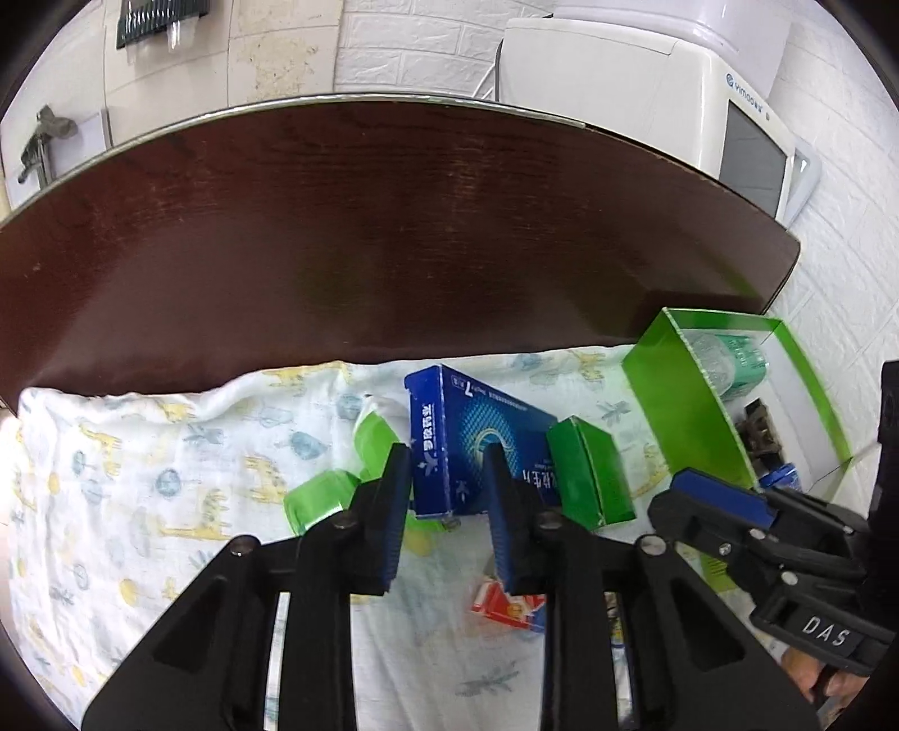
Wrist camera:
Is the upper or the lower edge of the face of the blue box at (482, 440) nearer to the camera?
the lower edge
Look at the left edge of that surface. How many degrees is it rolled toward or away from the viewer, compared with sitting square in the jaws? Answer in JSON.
{"direction": "toward", "degrees": 44}
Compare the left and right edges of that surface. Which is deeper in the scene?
the right edge
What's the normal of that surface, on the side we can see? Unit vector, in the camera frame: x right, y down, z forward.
x=0.71, y=-0.41, z=-0.58
